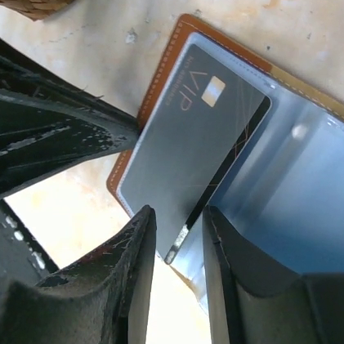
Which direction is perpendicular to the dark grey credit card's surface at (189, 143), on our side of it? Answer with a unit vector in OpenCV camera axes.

[-0.71, -0.01, -0.70]

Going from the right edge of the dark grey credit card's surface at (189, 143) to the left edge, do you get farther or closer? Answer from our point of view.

Farther

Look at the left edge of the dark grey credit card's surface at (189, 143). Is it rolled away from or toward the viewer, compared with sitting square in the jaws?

Away

